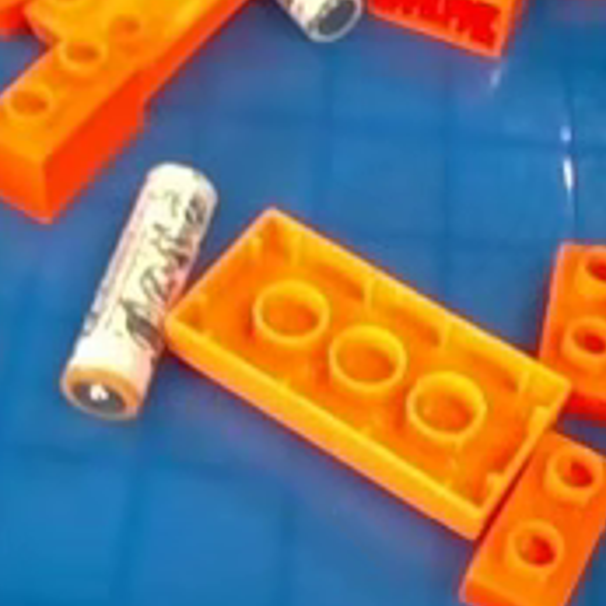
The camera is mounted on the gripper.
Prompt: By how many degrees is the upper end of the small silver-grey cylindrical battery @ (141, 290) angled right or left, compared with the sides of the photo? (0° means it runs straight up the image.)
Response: 23 degrees right.

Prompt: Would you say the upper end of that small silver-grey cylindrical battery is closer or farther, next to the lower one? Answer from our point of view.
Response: Farther.

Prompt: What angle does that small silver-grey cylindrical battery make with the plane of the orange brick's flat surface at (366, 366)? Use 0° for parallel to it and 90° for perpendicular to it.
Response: 2 degrees.

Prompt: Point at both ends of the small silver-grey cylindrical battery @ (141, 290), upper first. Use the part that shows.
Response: (192, 169) and (89, 413)

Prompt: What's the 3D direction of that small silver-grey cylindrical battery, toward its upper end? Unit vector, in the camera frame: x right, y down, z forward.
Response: (0.27, -0.81, 0.52)

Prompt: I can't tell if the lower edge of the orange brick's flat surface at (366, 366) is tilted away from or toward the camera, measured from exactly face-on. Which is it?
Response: Toward the camera.

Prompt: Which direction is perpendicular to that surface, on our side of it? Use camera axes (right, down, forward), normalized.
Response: (-0.06, -0.52, -0.85)

